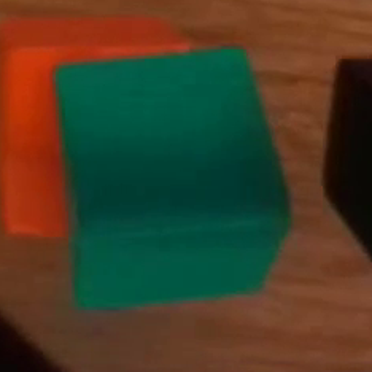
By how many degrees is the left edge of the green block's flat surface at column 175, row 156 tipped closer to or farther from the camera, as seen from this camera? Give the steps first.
Normal (right, down, forward): [0.06, -0.47, -0.88]
Result: Closer to the camera by 4 degrees
